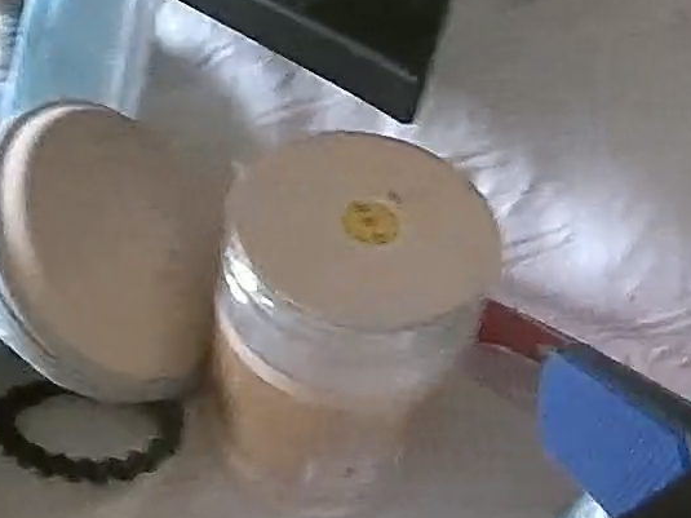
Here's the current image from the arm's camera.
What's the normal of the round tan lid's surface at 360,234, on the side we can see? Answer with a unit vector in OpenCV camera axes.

(0.14, -0.61, -0.78)

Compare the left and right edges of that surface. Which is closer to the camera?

left

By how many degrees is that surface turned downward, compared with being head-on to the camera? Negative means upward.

-40

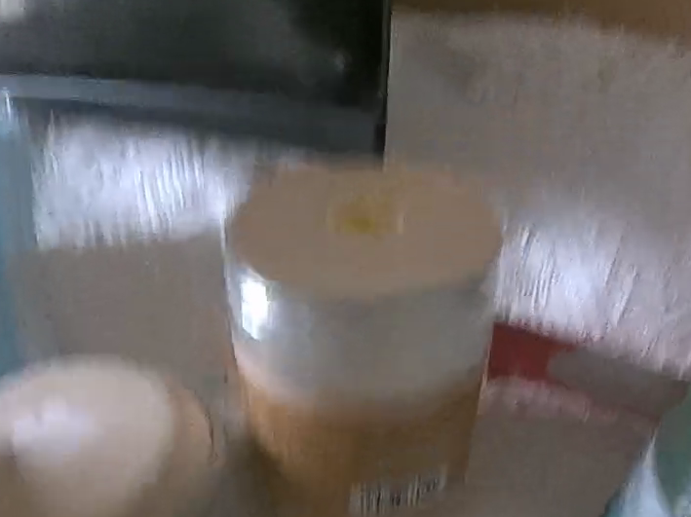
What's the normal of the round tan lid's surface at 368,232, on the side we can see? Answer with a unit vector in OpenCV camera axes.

(-0.02, -0.81, -0.59)

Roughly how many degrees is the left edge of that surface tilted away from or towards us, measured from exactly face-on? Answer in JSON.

{"direction": "none", "degrees": 0}

